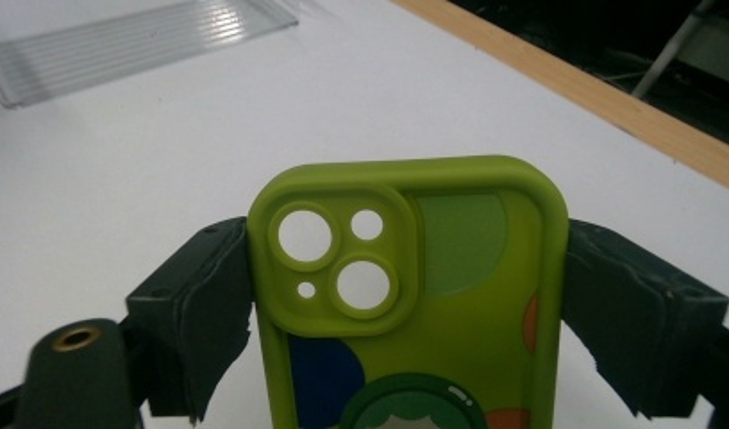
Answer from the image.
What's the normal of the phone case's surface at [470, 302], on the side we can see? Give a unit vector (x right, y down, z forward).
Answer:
(-0.05, 0.19, -0.98)
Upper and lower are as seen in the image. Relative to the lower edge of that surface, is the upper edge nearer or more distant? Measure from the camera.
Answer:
nearer
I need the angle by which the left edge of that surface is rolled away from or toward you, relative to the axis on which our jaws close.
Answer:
away by 3 deg
